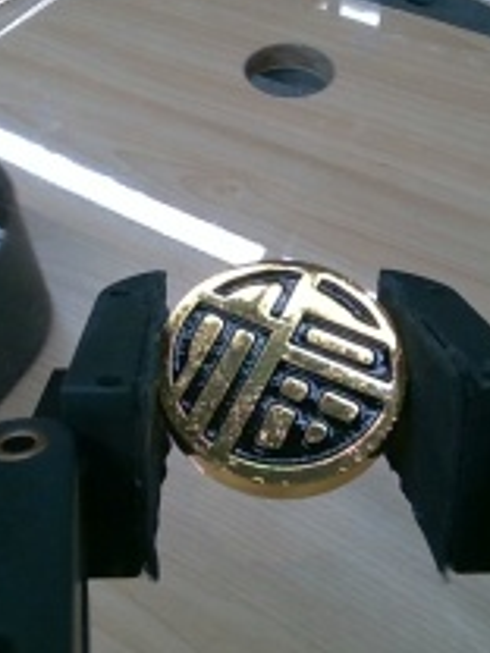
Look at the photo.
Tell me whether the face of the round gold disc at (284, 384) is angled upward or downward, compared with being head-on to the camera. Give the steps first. Normal (right, down, forward): (-0.04, -0.47, -0.88)
Result: Upward.
